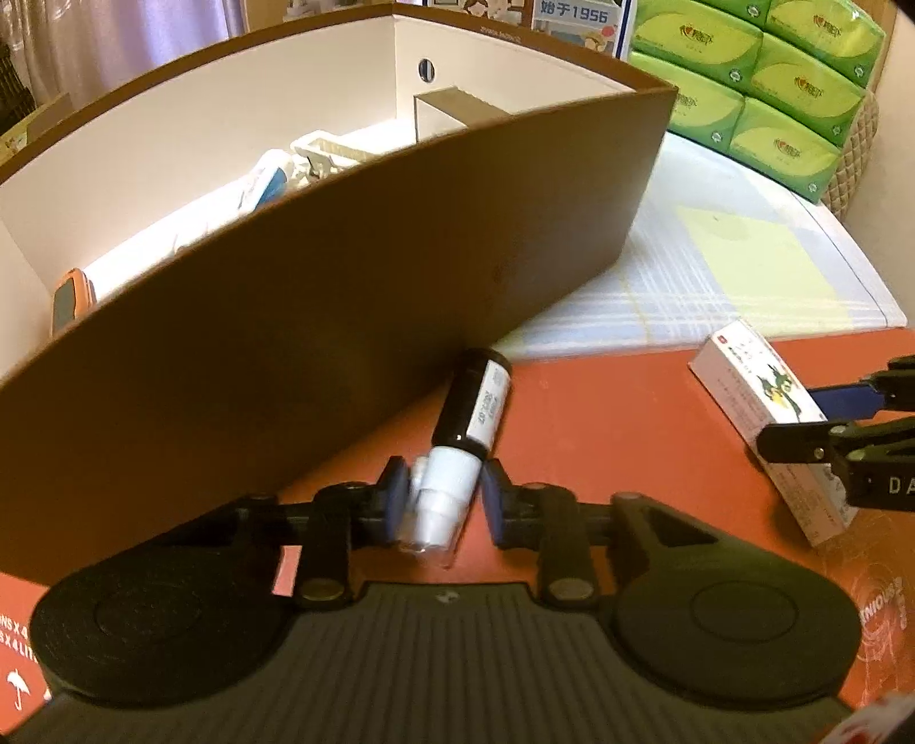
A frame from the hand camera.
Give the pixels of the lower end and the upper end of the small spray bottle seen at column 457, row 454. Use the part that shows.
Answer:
column 420, row 557 and column 492, row 350
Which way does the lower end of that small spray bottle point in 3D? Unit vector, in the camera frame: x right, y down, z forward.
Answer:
x=-0.30, y=0.78, z=-0.55
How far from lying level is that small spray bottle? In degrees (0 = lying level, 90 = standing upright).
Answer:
1°.
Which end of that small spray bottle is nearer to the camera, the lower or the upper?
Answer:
Lower.
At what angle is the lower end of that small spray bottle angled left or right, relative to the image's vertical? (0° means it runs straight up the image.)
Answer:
Left by 19°.
